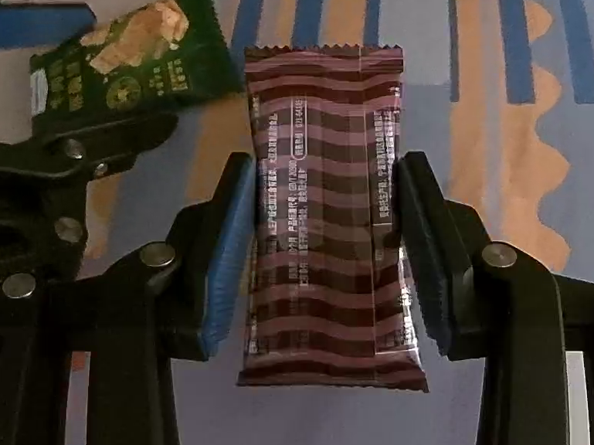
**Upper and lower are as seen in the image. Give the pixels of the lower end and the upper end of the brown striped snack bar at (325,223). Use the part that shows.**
(336,397) and (315,47)

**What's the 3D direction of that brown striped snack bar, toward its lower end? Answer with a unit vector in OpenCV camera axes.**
(0.03, 0.98, -0.21)

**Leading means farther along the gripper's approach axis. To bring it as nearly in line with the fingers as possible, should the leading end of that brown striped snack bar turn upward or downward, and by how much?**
turn it 41° down

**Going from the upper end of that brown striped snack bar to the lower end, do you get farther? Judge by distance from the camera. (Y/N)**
N

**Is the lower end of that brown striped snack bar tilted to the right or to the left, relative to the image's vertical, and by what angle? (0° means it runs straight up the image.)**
4° right

